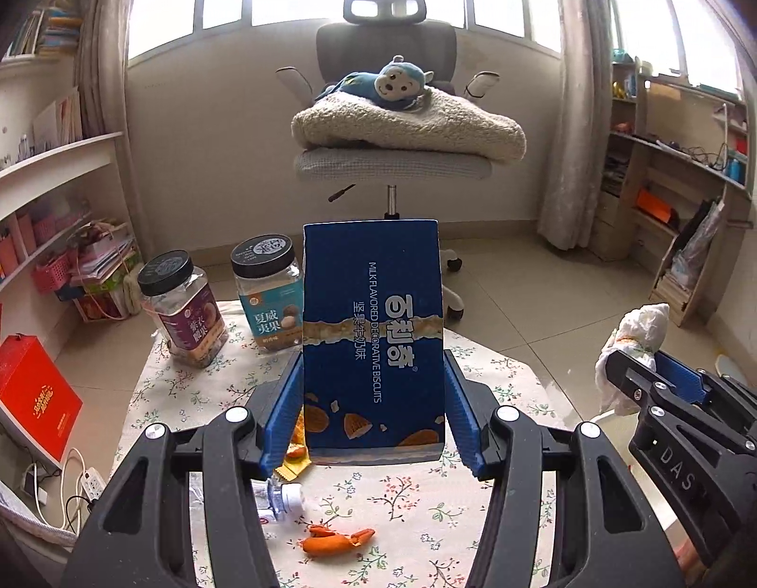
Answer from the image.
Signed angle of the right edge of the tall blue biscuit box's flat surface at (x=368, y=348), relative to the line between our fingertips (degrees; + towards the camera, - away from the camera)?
1
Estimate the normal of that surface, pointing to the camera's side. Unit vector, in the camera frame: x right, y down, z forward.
[0.01, -0.15, -0.99]
